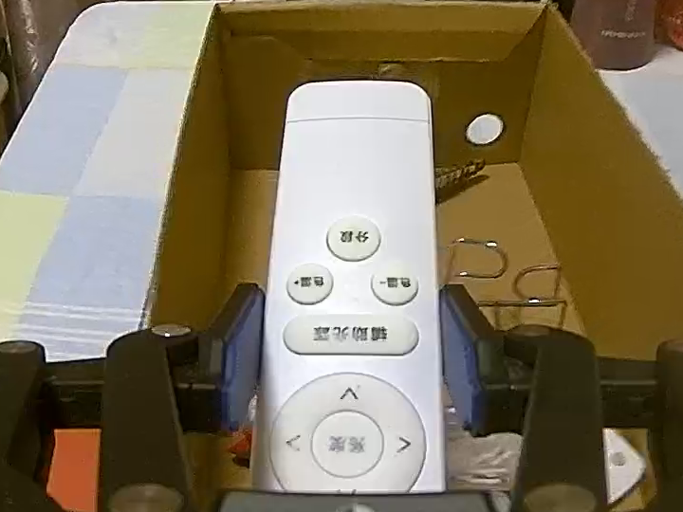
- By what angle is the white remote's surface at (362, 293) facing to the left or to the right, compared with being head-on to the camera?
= 1° left
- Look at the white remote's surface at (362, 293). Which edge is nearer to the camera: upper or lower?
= Lower
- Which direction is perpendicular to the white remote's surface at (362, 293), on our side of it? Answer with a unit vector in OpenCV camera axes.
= (-0.03, -0.52, -0.85)
